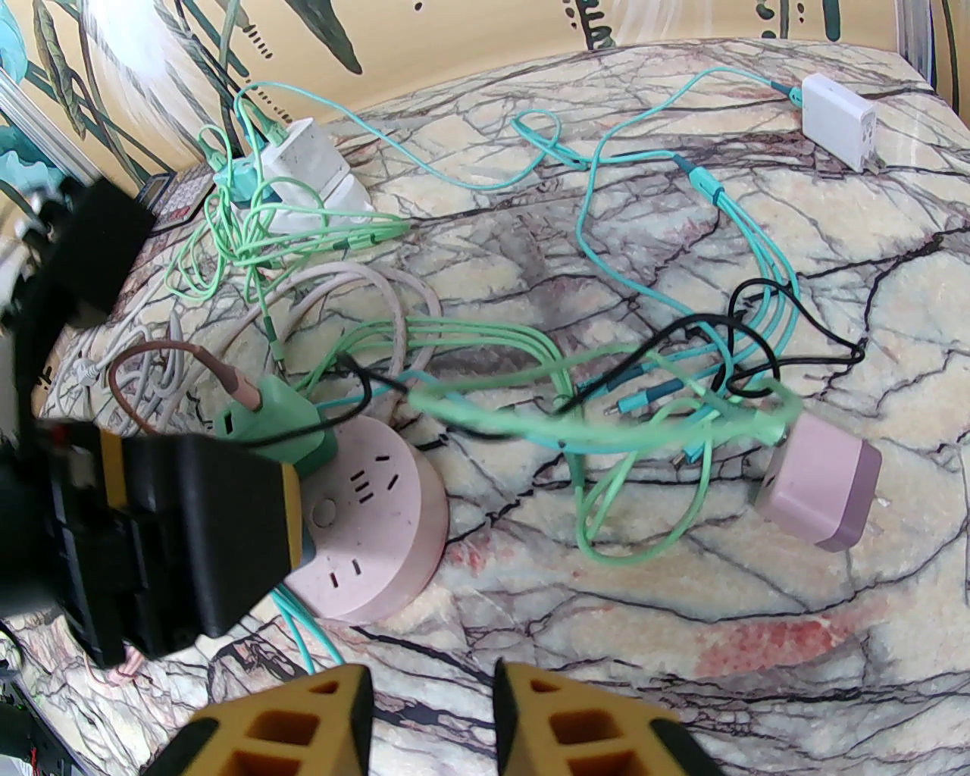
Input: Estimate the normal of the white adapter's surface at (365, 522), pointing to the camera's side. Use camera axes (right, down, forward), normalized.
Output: [-0.29, -0.45, -0.85]
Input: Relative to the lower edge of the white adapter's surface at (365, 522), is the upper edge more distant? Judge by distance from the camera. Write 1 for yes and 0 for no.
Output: 1
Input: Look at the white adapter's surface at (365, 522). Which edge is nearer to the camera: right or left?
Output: The right edge
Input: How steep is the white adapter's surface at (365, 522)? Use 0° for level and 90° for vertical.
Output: 4 degrees
